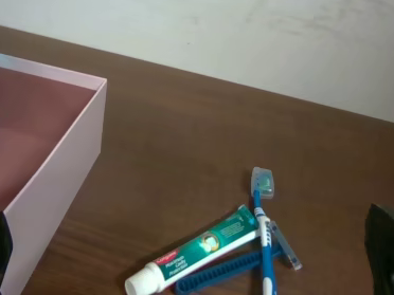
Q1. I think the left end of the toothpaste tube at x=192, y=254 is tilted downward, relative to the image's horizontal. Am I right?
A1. Yes.

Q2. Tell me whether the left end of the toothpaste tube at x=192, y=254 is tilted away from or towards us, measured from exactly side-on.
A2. Towards.

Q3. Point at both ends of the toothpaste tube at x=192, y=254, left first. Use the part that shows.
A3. x=125, y=289 and x=256, y=221

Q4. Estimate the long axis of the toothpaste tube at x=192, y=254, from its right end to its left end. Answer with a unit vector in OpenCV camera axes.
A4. (-0.72, 0.18, -0.67)

